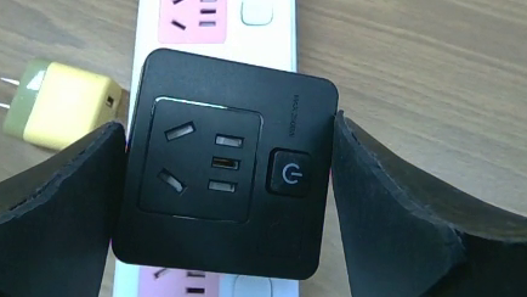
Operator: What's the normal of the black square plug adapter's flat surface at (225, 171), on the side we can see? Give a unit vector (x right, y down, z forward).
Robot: [0.23, -0.06, -0.97]
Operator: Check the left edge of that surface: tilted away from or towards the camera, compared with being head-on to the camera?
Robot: towards
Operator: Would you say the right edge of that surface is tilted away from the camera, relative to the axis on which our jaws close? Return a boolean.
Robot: true
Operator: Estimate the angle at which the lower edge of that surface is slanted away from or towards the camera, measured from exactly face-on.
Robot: 1 degree towards
